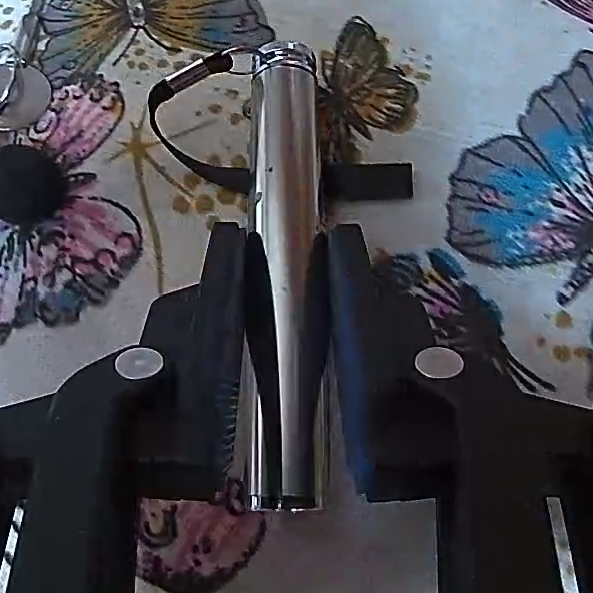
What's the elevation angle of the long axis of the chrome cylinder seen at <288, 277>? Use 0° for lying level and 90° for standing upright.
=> 5°.
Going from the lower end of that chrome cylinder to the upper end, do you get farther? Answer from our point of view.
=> Yes.
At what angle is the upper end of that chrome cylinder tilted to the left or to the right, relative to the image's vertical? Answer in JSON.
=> {"direction": "left", "degrees": 1}
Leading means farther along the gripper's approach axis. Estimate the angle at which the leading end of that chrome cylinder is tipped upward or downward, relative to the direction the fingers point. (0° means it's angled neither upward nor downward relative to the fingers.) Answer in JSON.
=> {"direction": "up", "degrees": 42}
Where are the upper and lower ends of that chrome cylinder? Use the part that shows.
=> <285, 42> and <290, 510>
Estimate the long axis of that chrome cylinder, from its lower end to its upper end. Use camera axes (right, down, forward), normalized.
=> x=-0.02, y=-0.97, z=0.25
